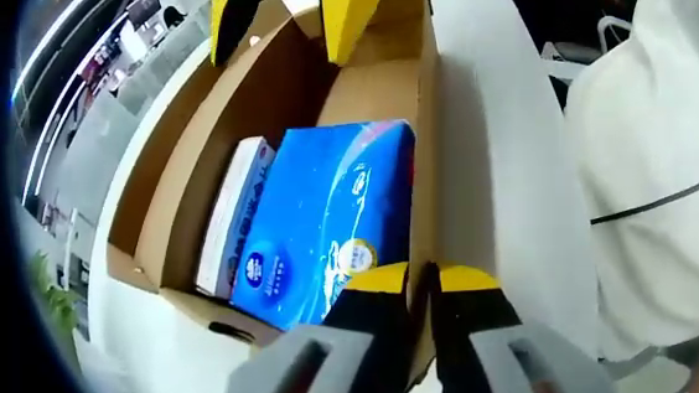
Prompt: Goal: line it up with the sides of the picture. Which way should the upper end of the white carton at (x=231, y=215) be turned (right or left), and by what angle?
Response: turn it left by 17°

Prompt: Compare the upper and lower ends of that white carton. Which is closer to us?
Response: the lower end

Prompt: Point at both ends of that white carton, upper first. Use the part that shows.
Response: (x=261, y=137) and (x=212, y=296)

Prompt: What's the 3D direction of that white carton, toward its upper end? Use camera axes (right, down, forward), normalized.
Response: [0.19, -0.91, 0.37]

